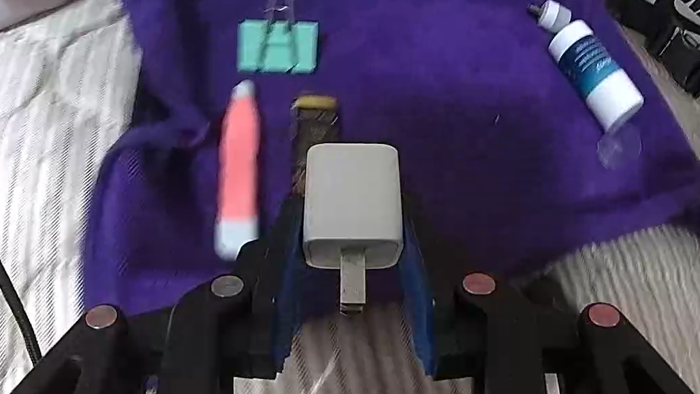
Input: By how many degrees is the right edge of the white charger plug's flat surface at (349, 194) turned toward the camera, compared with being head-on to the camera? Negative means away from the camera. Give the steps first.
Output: Normal (right, down, forward): x=-0.02, y=-0.31, z=-0.95
Result: 1
